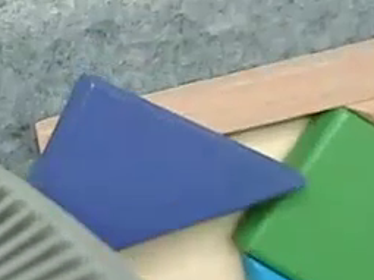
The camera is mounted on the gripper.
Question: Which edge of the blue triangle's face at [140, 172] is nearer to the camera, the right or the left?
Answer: Left.

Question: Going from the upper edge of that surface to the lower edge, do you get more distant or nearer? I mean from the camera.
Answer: More distant.

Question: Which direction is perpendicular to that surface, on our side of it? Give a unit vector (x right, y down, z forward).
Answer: x=0.30, y=0.29, z=-0.91

